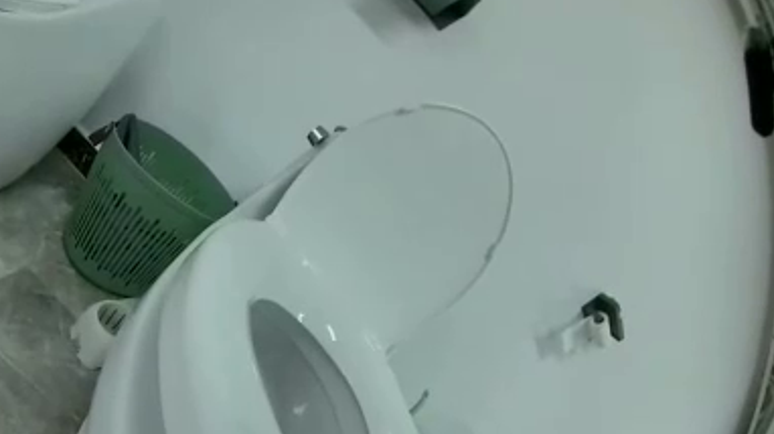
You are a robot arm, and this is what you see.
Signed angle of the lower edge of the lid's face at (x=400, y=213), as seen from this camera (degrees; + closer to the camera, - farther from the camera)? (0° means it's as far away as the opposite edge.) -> 0
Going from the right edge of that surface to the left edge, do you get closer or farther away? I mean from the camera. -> Closer.
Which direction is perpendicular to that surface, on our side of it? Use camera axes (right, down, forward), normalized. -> (0.38, 0.00, -0.92)
